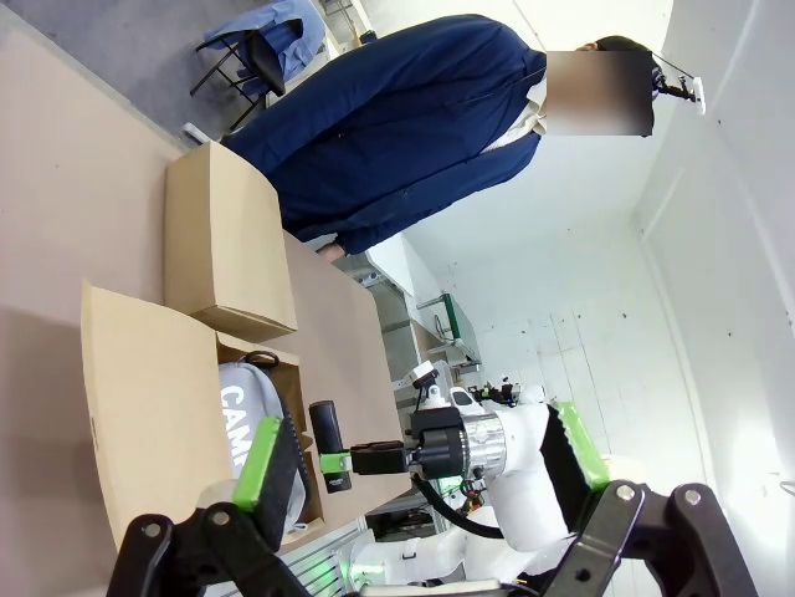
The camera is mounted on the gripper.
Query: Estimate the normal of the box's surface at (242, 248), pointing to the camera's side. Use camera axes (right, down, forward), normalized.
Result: (0.92, -0.28, -0.28)
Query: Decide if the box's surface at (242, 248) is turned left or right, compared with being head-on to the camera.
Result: right
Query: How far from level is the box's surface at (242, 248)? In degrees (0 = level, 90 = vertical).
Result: 2 deg
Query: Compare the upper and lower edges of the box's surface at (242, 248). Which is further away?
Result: upper
